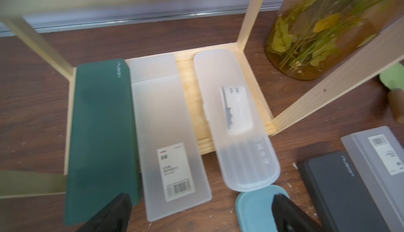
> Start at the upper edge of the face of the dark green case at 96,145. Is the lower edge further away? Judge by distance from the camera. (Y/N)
N
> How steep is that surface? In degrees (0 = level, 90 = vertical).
1 degree
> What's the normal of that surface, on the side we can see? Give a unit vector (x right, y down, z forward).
x=0.08, y=-0.37, z=-0.92
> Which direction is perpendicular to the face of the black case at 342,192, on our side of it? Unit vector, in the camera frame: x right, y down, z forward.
x=0.09, y=-0.36, z=-0.93
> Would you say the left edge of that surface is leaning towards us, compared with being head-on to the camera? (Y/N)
Y
